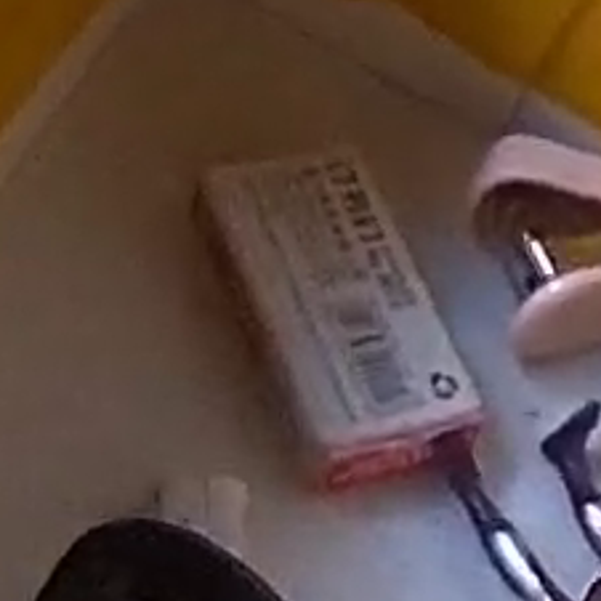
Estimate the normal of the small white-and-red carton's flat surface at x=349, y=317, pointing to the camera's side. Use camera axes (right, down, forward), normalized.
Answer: x=0.25, y=-0.56, z=-0.79
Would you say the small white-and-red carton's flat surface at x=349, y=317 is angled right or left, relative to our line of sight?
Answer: right
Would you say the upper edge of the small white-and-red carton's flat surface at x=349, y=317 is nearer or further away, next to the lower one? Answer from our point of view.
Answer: further away
